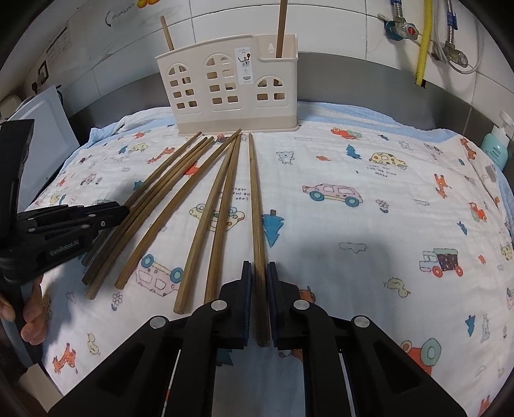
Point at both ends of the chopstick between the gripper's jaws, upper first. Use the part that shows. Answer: (x=251, y=133) and (x=264, y=346)
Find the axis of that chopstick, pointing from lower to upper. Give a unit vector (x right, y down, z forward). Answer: [-0.04, -0.73, 0.68]
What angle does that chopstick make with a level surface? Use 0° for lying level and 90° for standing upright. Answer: 0°
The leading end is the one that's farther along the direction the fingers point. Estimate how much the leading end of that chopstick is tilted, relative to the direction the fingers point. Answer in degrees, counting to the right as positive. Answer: -3
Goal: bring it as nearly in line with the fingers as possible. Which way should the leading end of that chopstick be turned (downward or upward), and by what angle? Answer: turn it down by 35°
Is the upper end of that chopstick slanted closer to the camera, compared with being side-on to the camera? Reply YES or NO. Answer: NO
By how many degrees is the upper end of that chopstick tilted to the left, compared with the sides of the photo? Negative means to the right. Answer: 3
